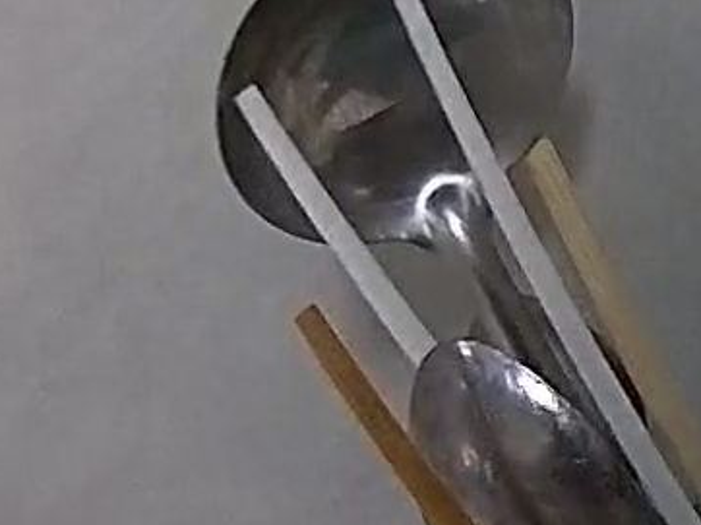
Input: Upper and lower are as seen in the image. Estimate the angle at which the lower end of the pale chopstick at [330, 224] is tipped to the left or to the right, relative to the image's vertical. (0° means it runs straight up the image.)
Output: 34 degrees to the right.
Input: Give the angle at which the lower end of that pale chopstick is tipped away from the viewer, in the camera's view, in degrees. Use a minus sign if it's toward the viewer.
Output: 6
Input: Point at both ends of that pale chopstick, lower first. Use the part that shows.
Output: [425, 357] and [241, 87]
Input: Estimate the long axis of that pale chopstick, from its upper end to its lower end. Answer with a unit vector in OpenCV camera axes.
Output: (0.60, 0.79, 0.14)
